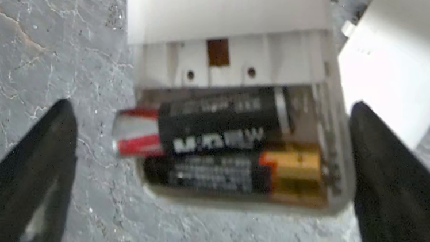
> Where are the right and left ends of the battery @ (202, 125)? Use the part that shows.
(290, 113) and (111, 138)
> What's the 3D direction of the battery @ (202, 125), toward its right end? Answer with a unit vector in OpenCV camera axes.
(0.97, -0.11, -0.22)
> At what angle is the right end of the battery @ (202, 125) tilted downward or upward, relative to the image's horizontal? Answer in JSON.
{"direction": "up", "degrees": 8}
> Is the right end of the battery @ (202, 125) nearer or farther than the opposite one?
nearer
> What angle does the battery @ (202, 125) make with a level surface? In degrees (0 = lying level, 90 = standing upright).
19 degrees
